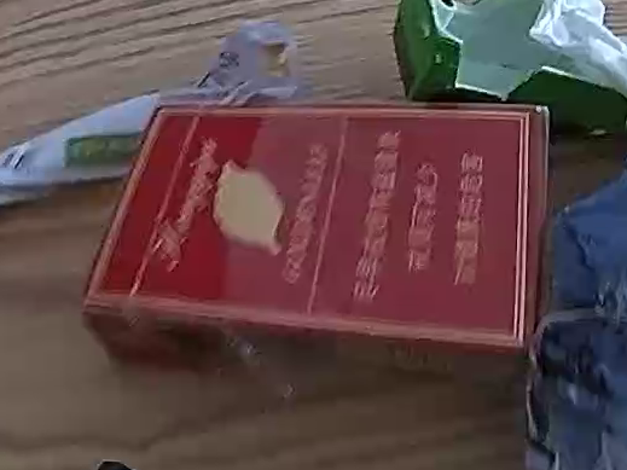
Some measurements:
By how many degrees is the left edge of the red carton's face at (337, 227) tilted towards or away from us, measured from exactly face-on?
7 degrees away
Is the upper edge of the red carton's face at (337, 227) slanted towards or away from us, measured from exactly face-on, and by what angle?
34 degrees away
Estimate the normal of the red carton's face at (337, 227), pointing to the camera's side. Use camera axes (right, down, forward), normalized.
(-0.13, -0.55, -0.83)
